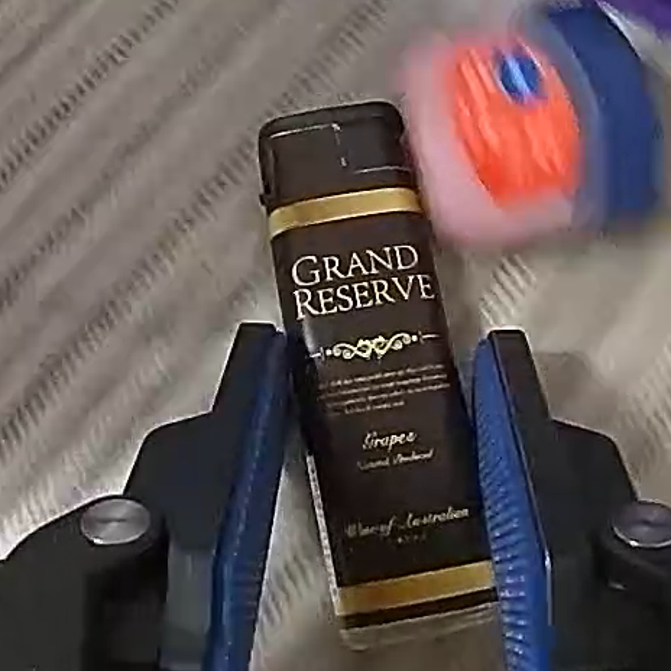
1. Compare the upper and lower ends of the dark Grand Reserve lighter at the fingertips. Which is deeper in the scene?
upper
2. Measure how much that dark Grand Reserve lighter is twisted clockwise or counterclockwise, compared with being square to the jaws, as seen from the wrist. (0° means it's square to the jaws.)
17° counterclockwise
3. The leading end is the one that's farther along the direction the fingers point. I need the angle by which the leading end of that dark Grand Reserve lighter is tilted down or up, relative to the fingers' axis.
48° up
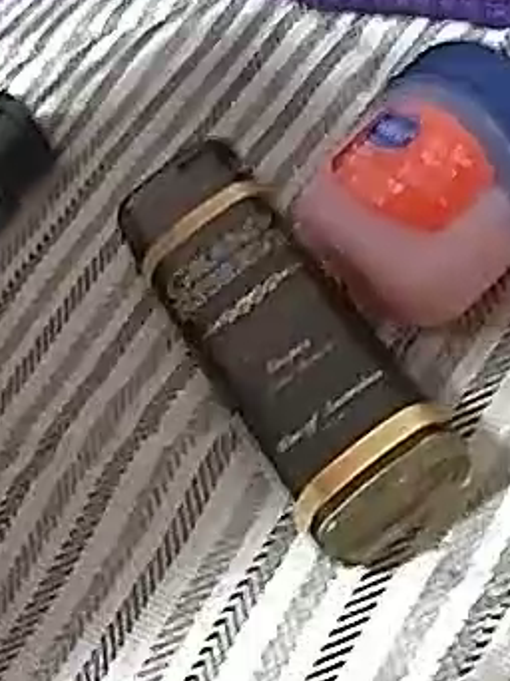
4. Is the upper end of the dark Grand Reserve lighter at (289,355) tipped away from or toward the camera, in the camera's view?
away
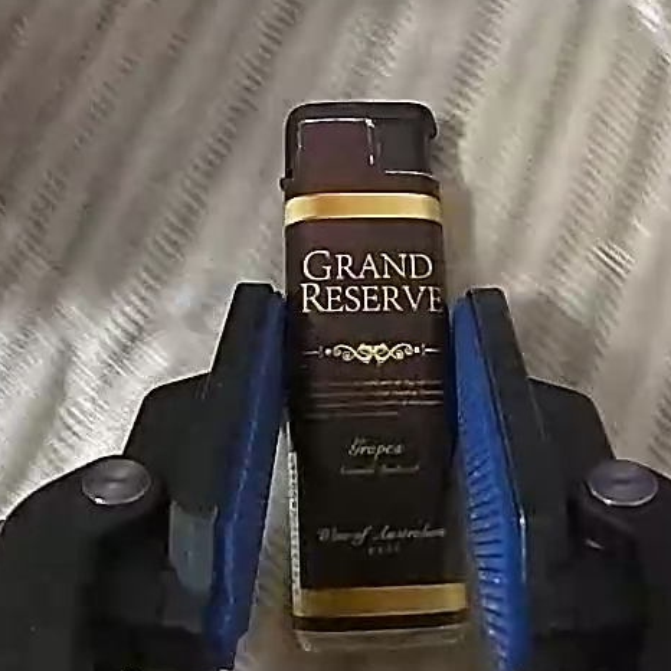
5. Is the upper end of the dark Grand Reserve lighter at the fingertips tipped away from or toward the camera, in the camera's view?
away
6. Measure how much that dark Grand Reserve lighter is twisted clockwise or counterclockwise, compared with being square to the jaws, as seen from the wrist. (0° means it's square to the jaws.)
4° counterclockwise
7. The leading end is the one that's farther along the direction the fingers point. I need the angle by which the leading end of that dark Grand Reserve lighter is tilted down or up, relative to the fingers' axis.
49° up
